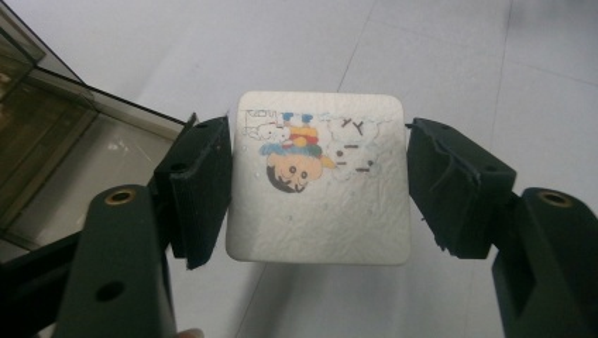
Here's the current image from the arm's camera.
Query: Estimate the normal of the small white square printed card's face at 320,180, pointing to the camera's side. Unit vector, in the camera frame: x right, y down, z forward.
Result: x=0.02, y=-0.23, z=-0.97
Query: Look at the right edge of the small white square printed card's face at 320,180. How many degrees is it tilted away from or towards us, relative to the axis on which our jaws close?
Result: away by 1 degree
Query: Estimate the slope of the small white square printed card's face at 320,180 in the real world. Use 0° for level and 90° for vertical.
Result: 11 degrees
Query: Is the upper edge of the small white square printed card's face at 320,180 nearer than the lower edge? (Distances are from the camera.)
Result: nope
